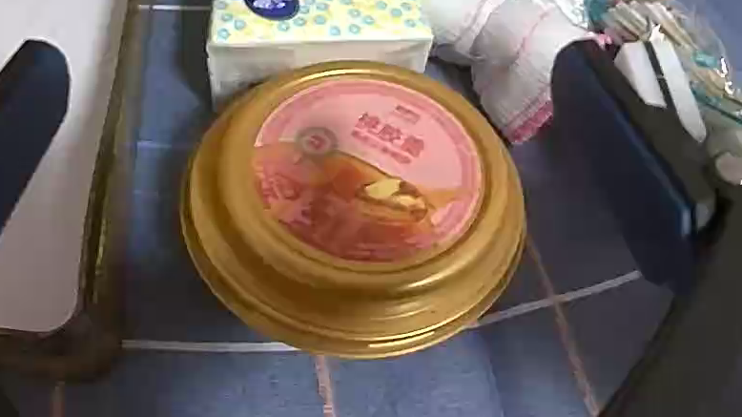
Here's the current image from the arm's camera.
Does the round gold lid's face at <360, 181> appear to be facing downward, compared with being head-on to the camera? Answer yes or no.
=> no
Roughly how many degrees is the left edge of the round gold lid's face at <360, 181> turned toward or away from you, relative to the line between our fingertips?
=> 4 deg toward me
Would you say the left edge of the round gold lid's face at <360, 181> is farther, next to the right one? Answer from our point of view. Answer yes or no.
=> no
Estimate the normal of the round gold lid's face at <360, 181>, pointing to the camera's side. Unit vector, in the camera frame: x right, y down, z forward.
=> [0.16, -0.48, -0.86]
